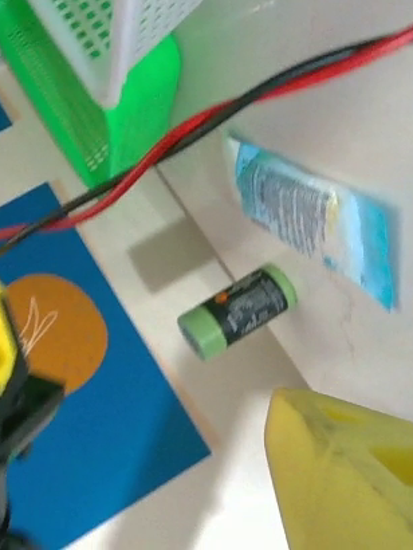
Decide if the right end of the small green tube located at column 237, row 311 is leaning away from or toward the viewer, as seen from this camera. Away from the viewer.
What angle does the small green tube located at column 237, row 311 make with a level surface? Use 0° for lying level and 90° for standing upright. 88°.
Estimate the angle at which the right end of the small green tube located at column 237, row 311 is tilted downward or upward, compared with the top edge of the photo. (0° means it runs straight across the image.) Upward by 33°.
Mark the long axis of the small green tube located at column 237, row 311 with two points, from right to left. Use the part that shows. column 288, row 279 and column 188, row 343
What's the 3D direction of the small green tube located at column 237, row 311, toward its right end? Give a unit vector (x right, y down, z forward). (0.81, -0.52, 0.27)
